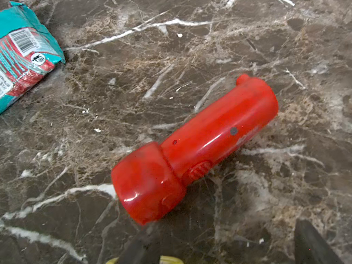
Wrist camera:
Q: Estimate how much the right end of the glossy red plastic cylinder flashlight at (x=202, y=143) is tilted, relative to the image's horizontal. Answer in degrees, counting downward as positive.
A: -40
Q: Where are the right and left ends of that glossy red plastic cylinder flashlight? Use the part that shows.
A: (x=270, y=87) and (x=124, y=207)
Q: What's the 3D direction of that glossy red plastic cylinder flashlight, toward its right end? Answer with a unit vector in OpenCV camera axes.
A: x=0.80, y=-0.59, z=0.03
